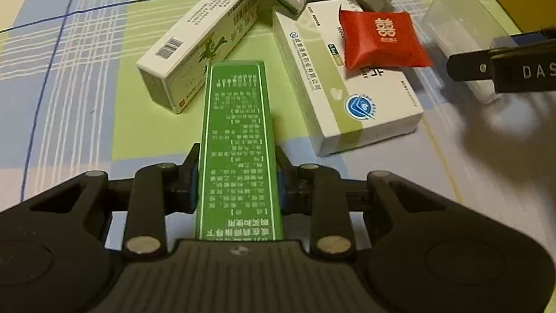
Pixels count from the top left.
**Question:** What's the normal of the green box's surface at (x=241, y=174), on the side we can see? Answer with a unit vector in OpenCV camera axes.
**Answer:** (0.03, -0.63, -0.77)

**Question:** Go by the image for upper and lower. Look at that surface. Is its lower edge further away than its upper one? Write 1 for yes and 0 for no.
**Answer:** 0

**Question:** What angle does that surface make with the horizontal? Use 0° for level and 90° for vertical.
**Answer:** 15 degrees.

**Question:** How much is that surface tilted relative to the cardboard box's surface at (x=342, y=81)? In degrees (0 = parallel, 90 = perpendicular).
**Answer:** 14 degrees.

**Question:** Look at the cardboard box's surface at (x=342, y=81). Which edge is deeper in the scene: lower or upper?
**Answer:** The upper edge.

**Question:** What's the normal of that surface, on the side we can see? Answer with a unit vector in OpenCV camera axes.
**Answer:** (0.05, -0.44, -0.90)

